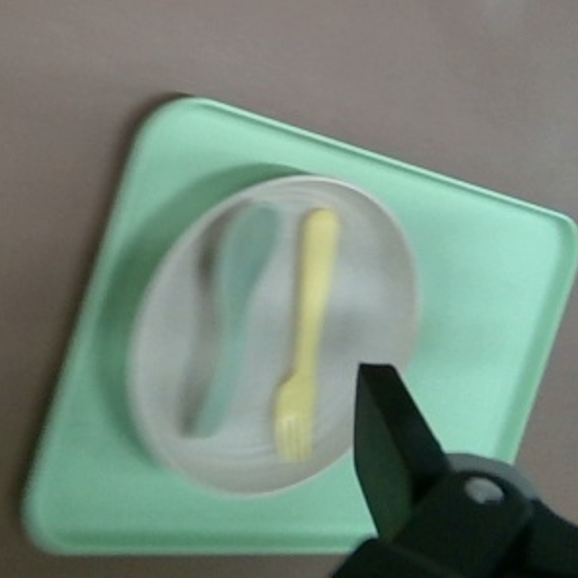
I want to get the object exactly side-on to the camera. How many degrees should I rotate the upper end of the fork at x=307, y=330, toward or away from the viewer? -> Turn it 21° away from the viewer
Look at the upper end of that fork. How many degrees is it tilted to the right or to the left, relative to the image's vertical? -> 8° to the right
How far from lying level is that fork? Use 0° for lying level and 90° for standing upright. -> 1°
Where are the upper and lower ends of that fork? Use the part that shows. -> x=325, y=208 and x=288, y=460
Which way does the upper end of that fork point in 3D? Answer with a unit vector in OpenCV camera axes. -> [0.15, -0.94, -0.30]
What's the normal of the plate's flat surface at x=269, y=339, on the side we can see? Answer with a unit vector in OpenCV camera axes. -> [0.52, 0.33, -0.79]
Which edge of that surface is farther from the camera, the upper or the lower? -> The lower edge
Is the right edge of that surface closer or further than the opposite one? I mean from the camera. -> Further
